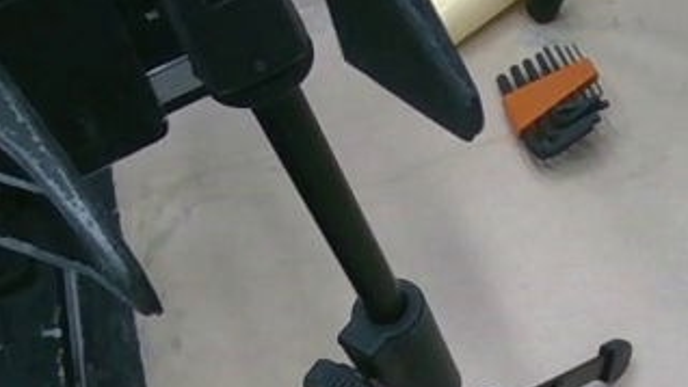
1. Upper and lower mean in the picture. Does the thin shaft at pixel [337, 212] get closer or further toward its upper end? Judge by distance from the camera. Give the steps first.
Ends: upper [278, 97]; lower [393, 320]
Axis, lower to upper (right, down, forward): [-0.34, -0.69, -0.64]
Result: closer
